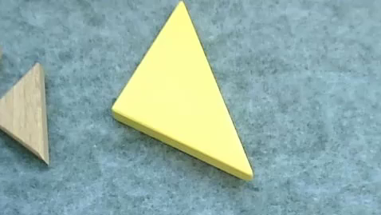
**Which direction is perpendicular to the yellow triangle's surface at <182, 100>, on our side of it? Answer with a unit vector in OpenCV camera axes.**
[0.04, -0.51, -0.86]

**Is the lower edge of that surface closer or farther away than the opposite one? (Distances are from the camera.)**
Closer.

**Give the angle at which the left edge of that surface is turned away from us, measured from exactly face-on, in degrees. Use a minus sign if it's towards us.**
-2

